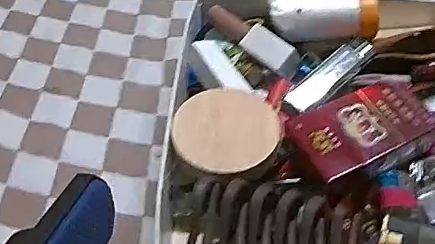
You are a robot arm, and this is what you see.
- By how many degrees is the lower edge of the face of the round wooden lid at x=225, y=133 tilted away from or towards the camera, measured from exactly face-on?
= 38 degrees towards.
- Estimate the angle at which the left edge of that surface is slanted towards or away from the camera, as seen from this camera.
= 0 degrees.
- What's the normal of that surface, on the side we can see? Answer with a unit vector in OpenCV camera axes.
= [-0.02, -0.64, -0.77]
